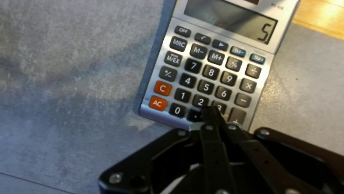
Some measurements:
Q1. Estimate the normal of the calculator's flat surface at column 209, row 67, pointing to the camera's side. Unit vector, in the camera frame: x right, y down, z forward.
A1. (0.03, 0.01, -1.00)

